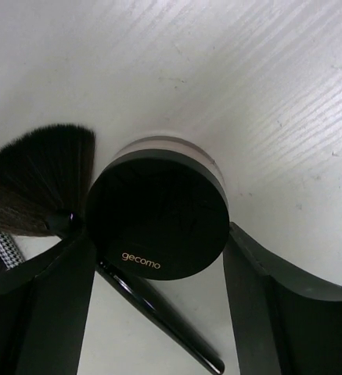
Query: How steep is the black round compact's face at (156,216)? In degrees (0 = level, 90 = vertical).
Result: 4 deg
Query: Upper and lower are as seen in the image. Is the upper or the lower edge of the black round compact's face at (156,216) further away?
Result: lower
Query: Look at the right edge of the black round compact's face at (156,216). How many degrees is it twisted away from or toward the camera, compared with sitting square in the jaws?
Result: 7 deg toward
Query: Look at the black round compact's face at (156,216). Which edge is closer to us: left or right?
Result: right
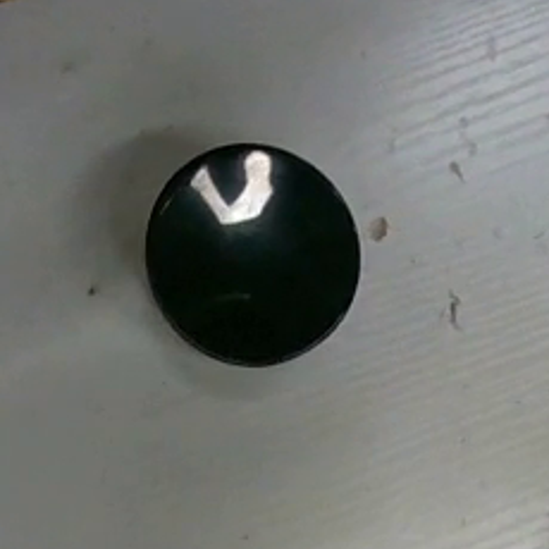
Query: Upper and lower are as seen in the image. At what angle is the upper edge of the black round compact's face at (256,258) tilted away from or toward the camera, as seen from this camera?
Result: 8 deg away
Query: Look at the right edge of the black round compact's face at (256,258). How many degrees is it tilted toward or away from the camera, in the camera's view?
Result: 3 deg away
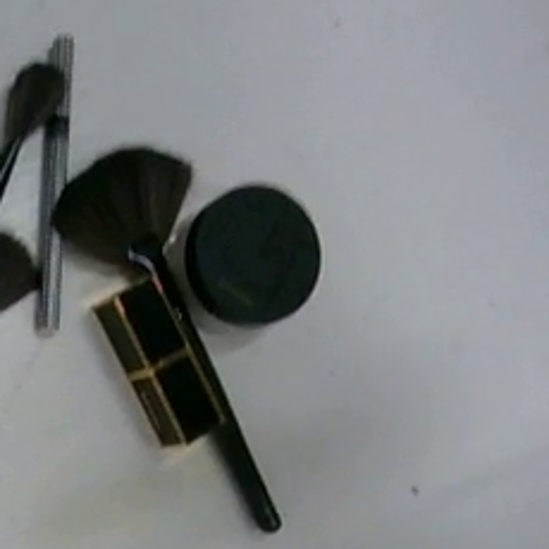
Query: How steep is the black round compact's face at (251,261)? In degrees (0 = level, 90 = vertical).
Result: 2 deg
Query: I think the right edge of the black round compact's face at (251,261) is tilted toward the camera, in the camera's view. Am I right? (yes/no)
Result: no
